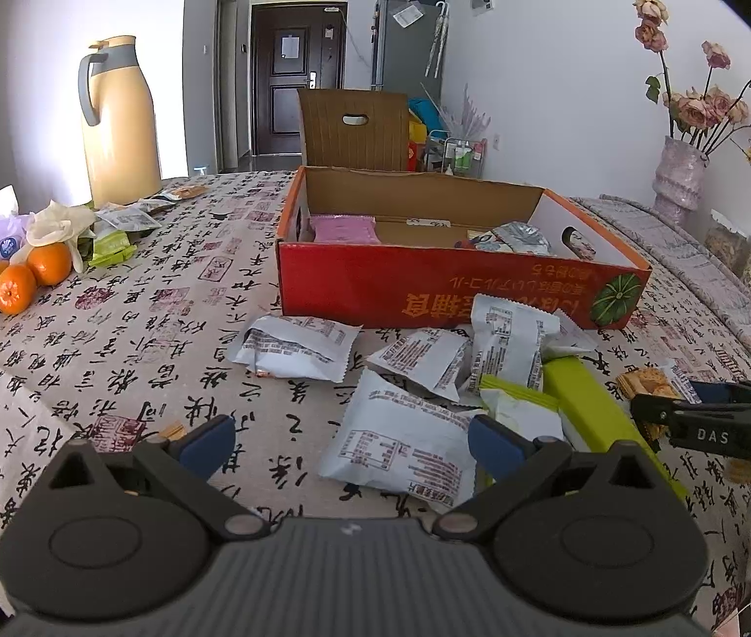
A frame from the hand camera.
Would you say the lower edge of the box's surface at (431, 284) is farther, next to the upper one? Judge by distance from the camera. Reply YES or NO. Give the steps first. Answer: Normal (right, down, forward): (0.10, 0.62, -0.78)
Result: YES
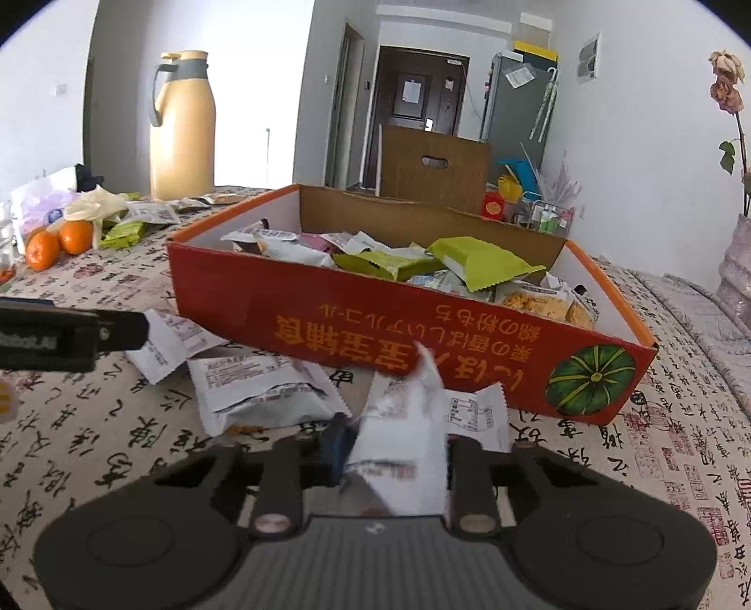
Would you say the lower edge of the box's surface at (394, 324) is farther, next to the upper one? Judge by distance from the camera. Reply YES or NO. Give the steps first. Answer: Normal (right, down, forward): (-0.22, 0.50, -0.84)
Result: YES
